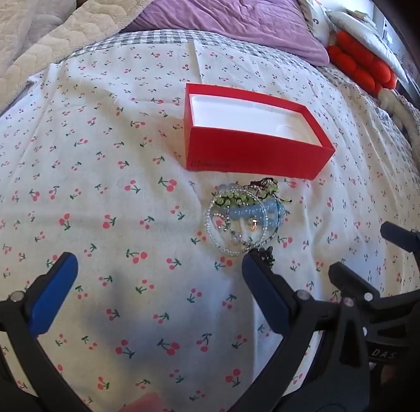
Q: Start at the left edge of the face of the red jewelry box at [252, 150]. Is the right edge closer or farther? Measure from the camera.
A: farther
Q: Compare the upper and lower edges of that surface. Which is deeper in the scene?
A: the lower edge
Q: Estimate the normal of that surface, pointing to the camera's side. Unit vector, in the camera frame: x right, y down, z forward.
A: x=0.07, y=0.87, z=-0.49
